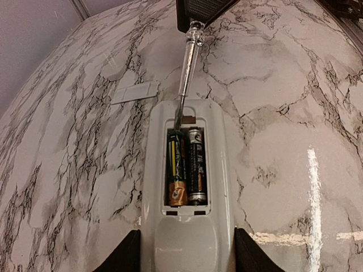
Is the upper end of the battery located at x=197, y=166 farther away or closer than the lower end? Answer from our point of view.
farther away

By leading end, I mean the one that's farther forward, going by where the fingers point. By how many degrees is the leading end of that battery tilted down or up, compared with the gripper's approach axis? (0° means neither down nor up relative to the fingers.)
up by 37 degrees

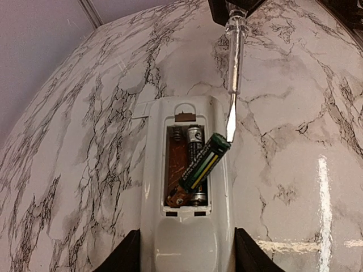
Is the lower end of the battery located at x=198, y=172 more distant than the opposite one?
yes

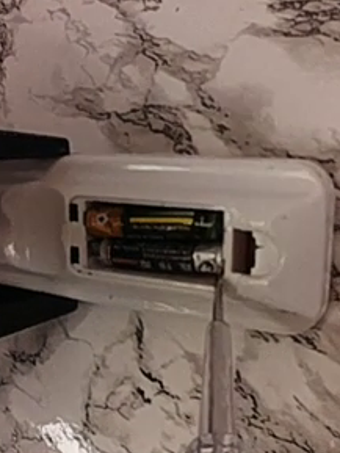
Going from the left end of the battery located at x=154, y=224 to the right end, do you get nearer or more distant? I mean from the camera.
nearer

